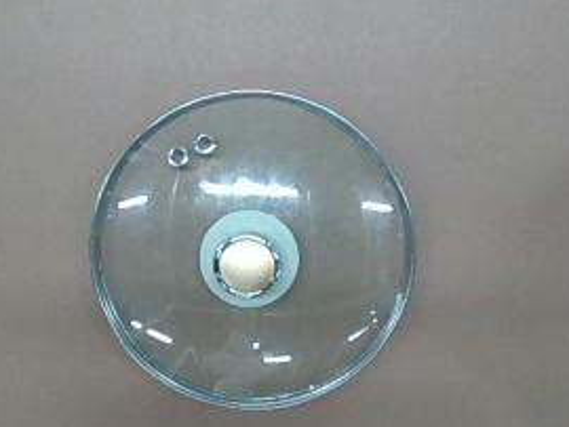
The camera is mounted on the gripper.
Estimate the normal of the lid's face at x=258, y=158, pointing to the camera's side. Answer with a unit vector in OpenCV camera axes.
x=0.01, y=0.12, z=-0.99
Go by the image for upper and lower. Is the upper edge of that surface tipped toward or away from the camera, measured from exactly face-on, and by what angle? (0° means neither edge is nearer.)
Toward by 3 deg.
